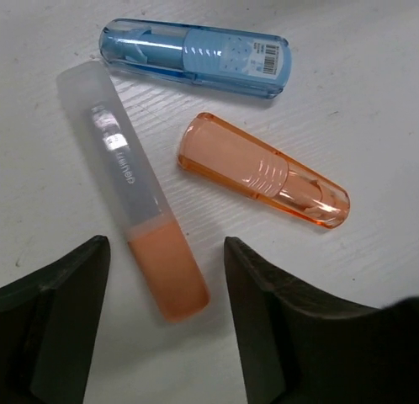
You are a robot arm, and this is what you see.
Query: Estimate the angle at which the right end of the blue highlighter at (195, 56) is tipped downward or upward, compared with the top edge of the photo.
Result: 10 degrees downward
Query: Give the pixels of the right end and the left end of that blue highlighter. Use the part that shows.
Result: (290, 73) and (98, 40)
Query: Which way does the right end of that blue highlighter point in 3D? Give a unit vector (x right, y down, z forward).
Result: x=0.98, y=0.18, z=0.08
